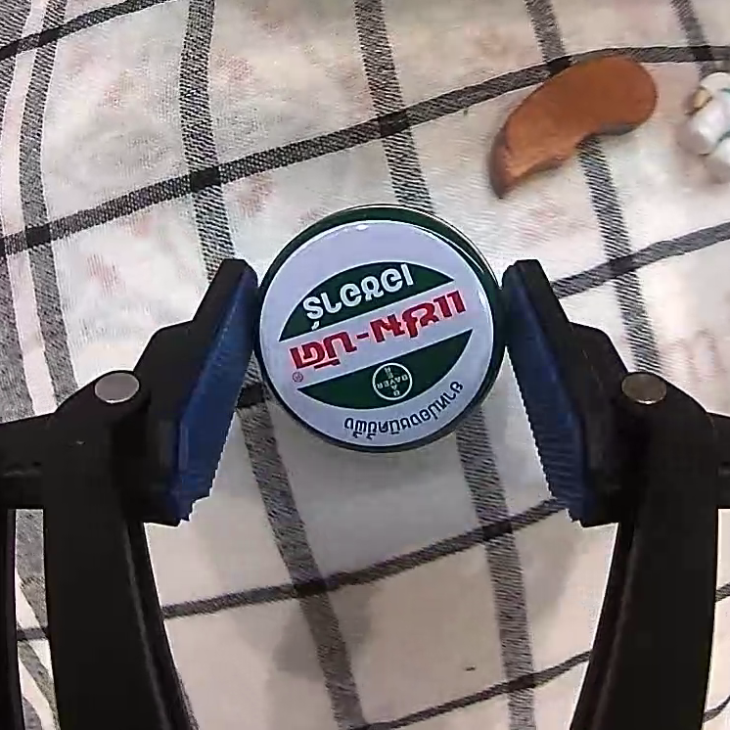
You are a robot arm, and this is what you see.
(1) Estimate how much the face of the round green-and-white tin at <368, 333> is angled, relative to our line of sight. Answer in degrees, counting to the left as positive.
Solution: 6
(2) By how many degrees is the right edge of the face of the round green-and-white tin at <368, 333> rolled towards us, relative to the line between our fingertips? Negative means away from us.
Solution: 6
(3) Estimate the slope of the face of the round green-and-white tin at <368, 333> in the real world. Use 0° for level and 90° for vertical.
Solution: 10°
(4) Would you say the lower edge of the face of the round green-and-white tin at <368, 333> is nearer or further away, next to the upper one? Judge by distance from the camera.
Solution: further away
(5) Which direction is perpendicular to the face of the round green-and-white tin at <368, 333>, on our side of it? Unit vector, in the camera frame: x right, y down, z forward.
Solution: (-0.11, 0.20, -0.97)
